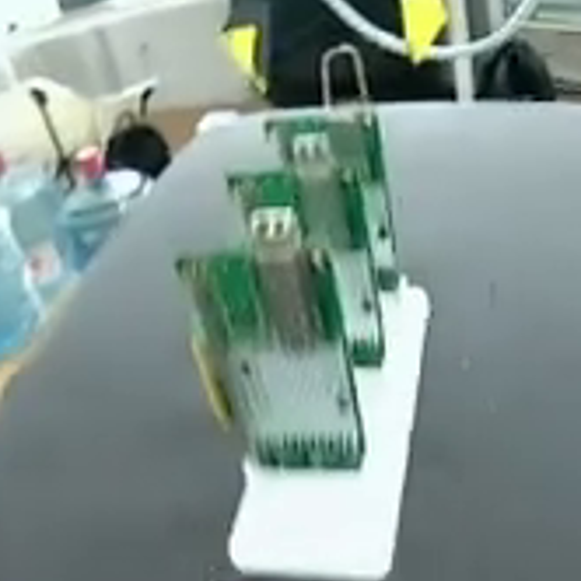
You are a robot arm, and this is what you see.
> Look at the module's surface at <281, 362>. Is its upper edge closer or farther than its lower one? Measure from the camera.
Closer.
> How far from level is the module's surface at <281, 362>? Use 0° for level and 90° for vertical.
87°.
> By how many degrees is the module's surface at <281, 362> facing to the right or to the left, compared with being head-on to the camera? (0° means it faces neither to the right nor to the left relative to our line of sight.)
13° to the left.
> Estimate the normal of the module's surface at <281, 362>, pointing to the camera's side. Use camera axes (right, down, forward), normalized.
[-0.18, 0.50, -0.85]
